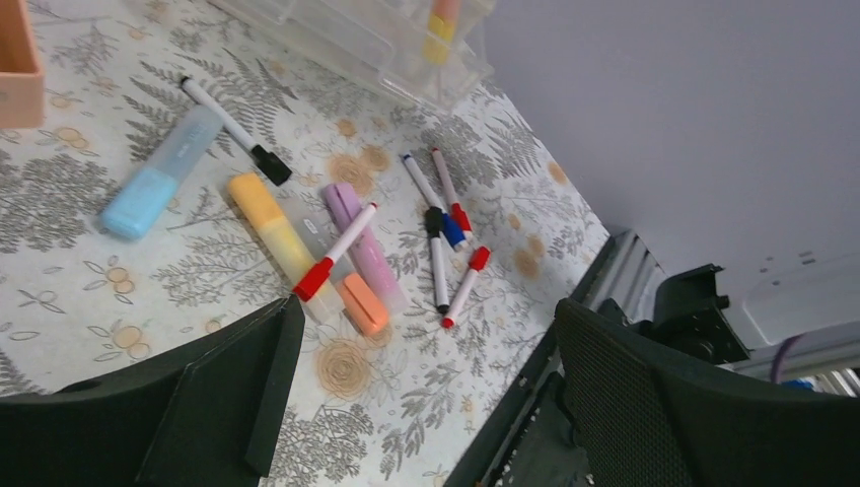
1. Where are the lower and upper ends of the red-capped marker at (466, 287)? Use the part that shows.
(445, 328) and (486, 247)
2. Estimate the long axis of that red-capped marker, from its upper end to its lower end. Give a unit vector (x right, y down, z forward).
x=-0.39, y=0.59, z=-0.71
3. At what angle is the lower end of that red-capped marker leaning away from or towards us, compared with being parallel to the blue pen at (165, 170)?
Towards by 6 degrees.
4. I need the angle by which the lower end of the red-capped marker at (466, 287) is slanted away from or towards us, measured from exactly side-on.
Towards by 43 degrees.
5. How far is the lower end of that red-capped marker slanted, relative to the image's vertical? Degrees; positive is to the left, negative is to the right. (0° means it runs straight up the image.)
26
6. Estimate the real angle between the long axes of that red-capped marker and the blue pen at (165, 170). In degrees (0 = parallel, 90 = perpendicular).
19 degrees.
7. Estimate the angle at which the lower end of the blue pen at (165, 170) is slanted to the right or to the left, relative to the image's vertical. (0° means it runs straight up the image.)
Left by 38 degrees.
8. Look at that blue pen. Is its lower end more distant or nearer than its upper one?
Nearer.
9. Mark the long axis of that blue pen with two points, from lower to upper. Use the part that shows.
(116, 234) and (212, 110)
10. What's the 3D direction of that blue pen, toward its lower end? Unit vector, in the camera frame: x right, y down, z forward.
x=-0.09, y=0.74, z=-0.67
